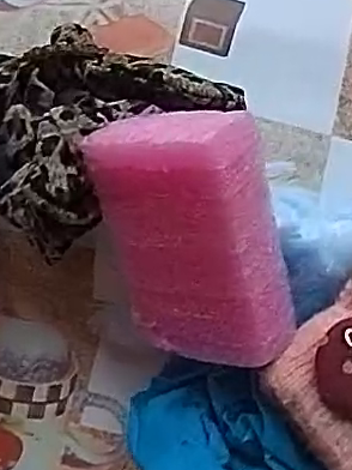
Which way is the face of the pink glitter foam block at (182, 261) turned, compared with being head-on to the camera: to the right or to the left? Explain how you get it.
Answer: Normal (right, down, forward): [-0.49, 0.46, -0.74]
Result: to the left
